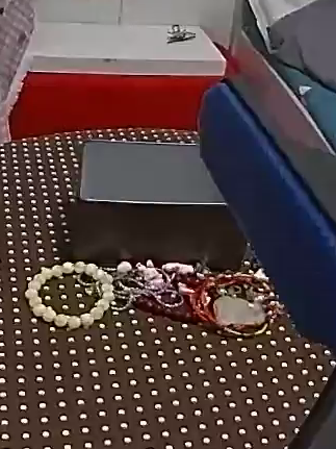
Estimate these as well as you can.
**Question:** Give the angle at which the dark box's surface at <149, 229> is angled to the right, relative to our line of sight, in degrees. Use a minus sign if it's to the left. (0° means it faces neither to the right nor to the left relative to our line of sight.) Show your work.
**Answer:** Normal (right, down, forward): (0.09, 0.58, -0.81)
Result: 4

